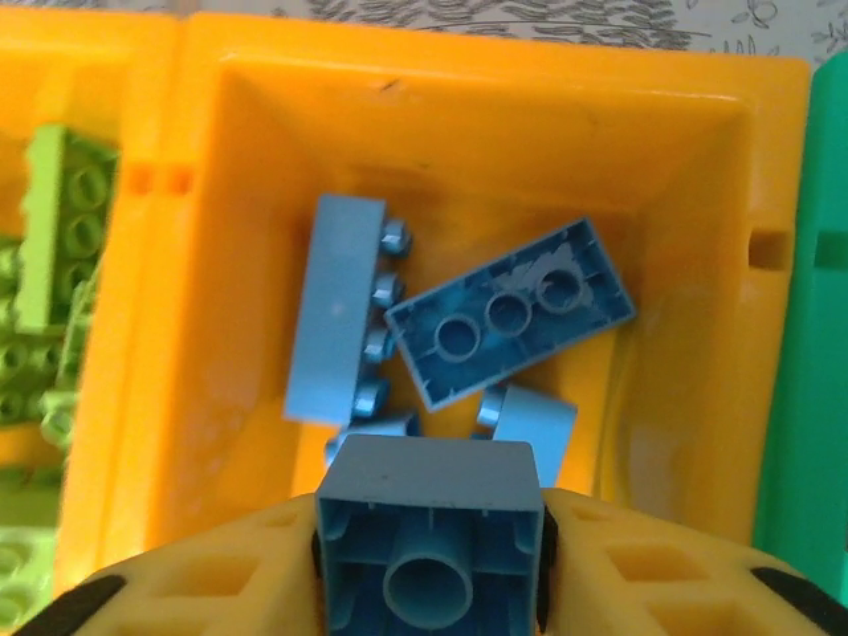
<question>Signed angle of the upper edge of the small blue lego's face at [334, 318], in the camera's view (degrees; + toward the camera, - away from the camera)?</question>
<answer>-2</answer>
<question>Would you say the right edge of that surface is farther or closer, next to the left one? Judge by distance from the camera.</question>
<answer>closer</answer>
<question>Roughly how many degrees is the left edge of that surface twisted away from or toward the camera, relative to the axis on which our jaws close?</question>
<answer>7° away</answer>
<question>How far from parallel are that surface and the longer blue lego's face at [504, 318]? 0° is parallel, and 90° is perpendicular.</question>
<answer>0°</answer>
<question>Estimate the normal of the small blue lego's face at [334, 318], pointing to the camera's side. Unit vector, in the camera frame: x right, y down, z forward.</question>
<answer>x=-0.13, y=-0.04, z=-0.99</answer>
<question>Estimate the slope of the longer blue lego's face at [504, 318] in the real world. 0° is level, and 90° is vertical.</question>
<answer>0°</answer>
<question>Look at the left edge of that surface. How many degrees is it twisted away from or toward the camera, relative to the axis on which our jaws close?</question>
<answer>7° away</answer>
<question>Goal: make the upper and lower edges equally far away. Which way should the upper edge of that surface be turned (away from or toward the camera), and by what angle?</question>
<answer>turn it 2° toward the camera</answer>
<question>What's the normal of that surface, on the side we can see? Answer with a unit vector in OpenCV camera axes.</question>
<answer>x=-0.13, y=-0.04, z=-0.99</answer>
